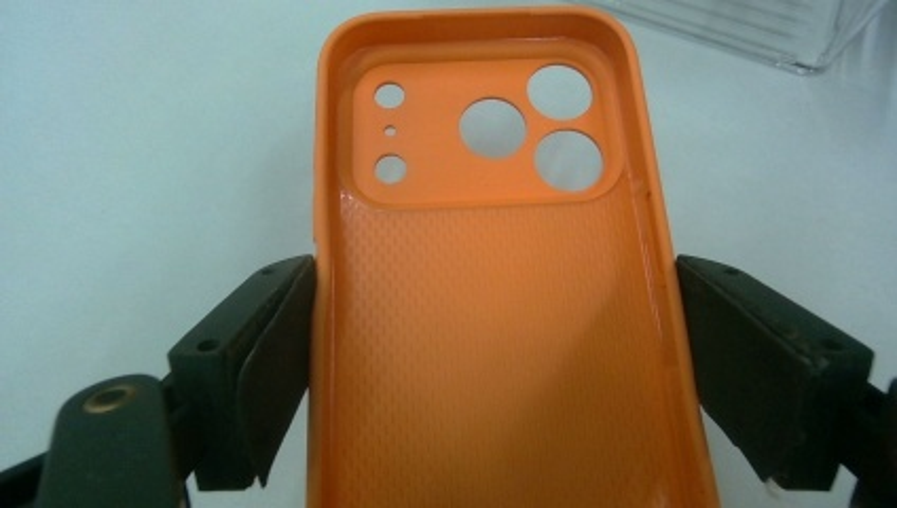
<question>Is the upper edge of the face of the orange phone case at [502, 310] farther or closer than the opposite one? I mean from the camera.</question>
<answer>Farther</answer>
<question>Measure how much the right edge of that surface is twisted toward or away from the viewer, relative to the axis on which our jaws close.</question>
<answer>0 deg</answer>
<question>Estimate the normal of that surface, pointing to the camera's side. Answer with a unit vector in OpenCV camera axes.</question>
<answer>x=0.00, y=-0.26, z=-0.97</answer>
